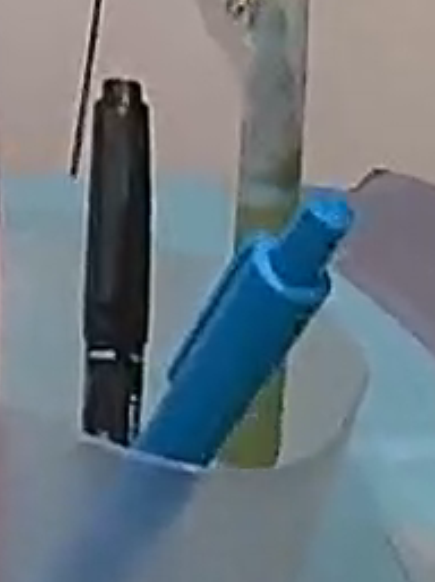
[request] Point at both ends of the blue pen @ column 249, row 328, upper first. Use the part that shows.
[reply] column 338, row 190 and column 159, row 464
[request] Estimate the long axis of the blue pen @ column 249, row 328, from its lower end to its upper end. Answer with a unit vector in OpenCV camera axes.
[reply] [0.43, -0.69, -0.58]
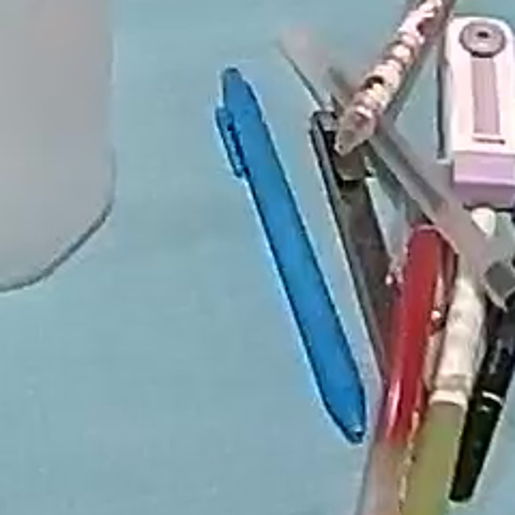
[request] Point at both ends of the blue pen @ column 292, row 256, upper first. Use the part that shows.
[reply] column 221, row 70 and column 361, row 443
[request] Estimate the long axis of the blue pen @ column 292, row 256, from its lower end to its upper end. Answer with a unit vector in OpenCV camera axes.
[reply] [-0.26, -0.74, 0.61]
